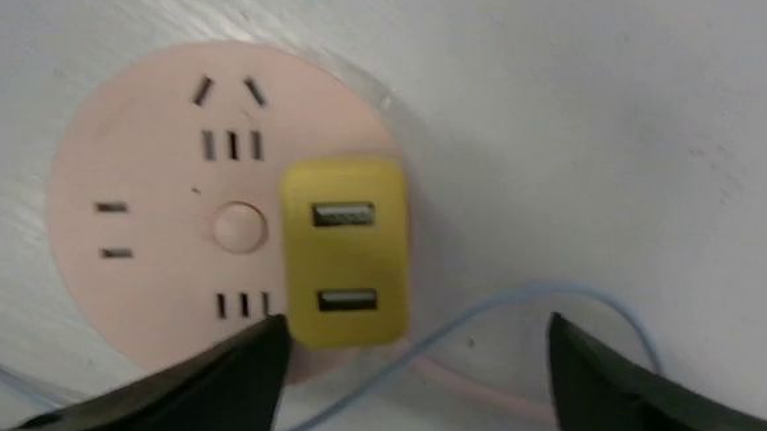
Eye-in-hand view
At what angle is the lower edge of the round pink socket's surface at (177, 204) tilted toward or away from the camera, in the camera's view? away by 5°
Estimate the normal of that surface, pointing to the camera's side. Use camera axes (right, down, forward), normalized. (0.07, 0.09, -0.99)
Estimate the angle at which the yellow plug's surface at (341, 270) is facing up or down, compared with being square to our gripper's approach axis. up by 38°
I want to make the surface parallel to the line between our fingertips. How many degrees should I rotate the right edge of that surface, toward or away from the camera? turn it toward the camera by 7°
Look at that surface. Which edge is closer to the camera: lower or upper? upper
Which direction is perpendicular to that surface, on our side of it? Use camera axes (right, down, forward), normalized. (0.02, 0.11, -0.99)
